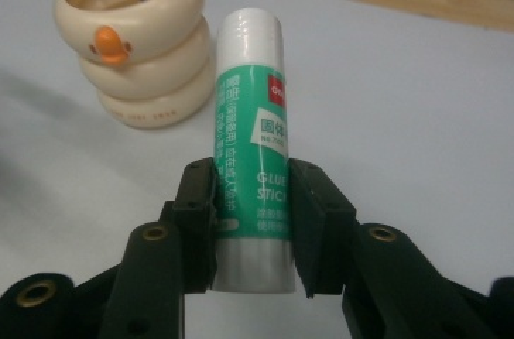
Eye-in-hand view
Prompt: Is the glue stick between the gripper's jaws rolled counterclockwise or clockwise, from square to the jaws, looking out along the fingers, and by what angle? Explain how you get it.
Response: Ends: upper <243, 9>; lower <260, 293>
Axis, lower to upper (right, down, forward): [-0.06, -0.96, 0.26]
Fingers: [-0.12, -0.31, 0.94]
Result: 2° counterclockwise.

